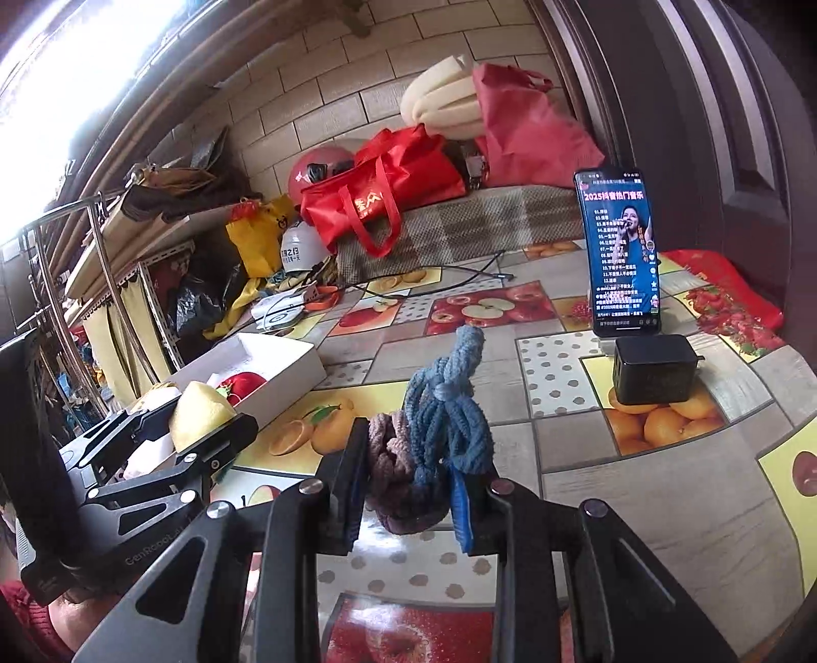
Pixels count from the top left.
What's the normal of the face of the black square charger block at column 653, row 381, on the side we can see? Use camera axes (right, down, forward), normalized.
x=-0.39, y=0.40, z=-0.83

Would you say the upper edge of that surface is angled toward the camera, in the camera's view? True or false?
True.

